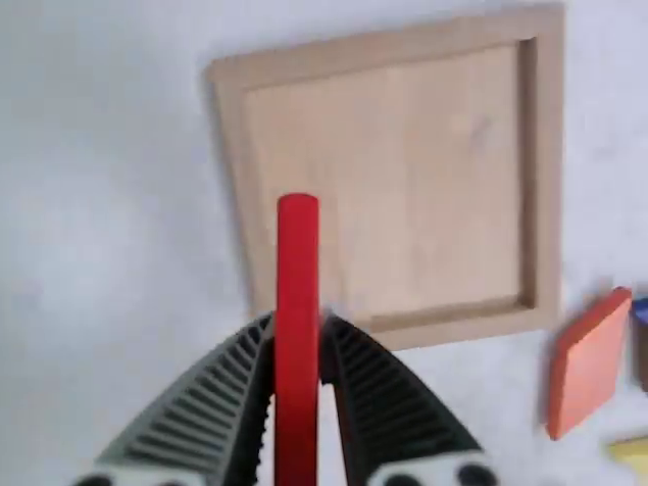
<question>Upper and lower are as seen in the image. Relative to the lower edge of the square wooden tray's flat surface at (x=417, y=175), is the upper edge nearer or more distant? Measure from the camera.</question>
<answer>Nearer.</answer>
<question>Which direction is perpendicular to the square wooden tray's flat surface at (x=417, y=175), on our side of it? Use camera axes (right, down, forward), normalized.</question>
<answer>[0.05, 0.33, -0.94]</answer>
